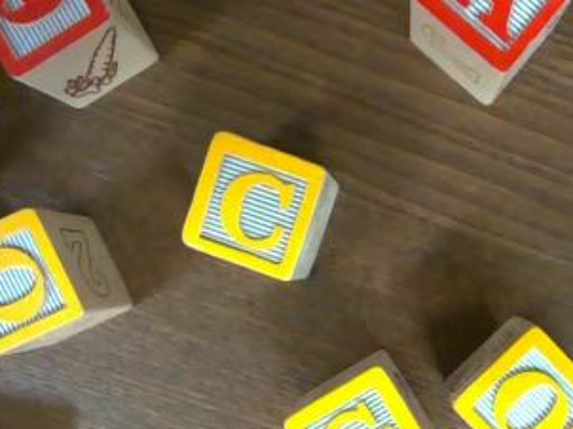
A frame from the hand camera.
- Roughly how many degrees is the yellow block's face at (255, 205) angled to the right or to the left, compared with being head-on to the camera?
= 14 degrees left.
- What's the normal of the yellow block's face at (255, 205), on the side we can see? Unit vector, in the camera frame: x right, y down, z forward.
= (-0.19, -0.06, -0.98)
